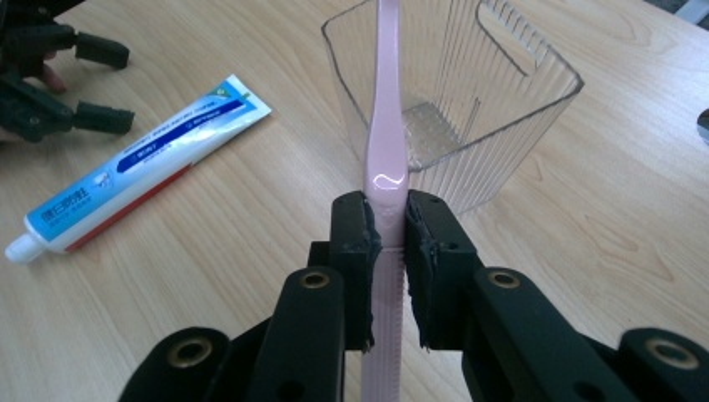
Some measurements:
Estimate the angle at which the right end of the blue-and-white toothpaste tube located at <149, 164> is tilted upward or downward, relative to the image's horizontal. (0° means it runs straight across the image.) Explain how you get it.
Ends: right <257, 91>; left <10, 258>
Result: up by 34 deg

